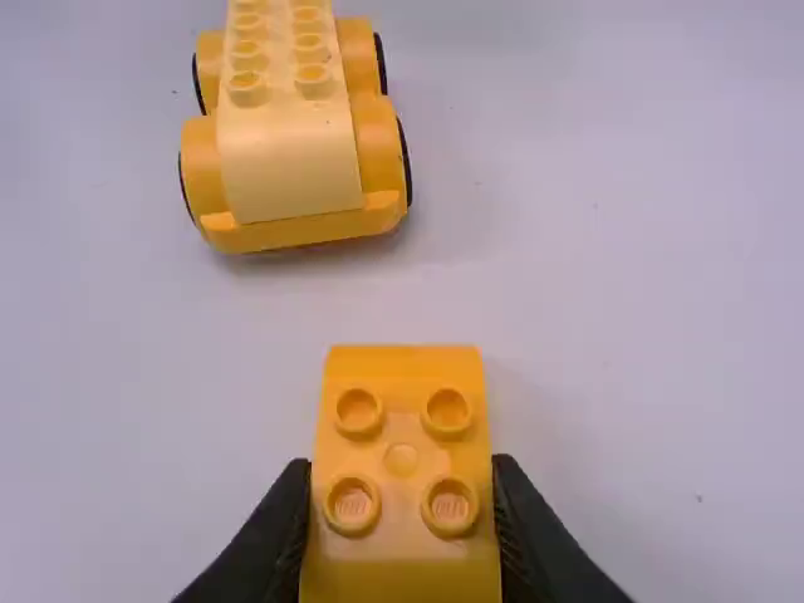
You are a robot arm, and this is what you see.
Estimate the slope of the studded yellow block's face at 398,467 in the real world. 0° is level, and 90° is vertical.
2°.
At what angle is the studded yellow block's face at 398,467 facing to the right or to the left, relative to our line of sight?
2° left.
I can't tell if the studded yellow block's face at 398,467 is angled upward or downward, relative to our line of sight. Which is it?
Up.
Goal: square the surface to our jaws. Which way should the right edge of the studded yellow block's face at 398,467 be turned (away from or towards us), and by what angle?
0°.
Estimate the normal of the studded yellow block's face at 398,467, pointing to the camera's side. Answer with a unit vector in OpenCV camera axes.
[-0.02, -0.56, -0.83]
